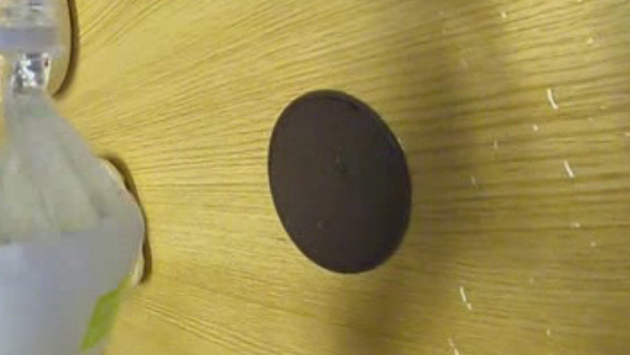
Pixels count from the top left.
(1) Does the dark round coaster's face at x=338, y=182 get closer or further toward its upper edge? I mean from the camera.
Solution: closer
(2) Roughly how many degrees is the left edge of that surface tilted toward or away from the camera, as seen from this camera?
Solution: away from the camera by 40°
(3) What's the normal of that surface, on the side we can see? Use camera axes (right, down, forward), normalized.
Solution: (-0.65, 0.22, -0.73)
